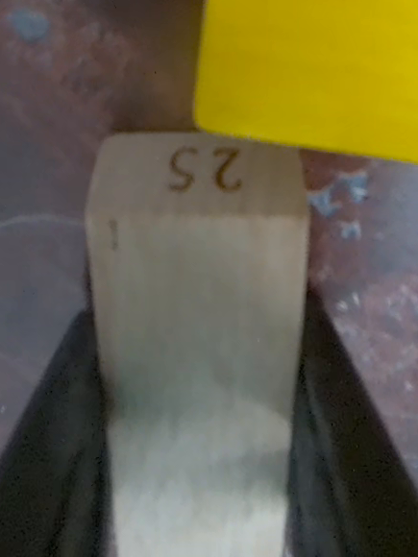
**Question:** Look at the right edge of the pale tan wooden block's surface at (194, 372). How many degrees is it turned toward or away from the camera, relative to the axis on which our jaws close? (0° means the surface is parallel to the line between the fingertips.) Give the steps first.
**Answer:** Normal (right, down, forward): (-0.03, 0.69, -0.72)
Line between the fingertips: (1.00, -0.01, 0.00)
Result: toward by 2 deg

